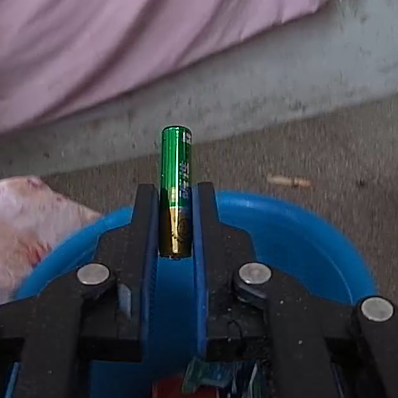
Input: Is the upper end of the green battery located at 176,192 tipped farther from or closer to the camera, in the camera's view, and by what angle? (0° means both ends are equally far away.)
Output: 20° farther.
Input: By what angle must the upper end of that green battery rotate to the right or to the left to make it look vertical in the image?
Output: Turn it 1° right.
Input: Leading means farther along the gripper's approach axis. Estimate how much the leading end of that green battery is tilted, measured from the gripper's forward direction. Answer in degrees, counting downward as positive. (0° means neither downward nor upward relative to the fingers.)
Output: -42
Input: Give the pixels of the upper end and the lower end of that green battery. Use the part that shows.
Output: 174,126 and 177,259
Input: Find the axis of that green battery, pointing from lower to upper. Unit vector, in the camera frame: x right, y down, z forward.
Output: [-0.04, -0.95, 0.32]
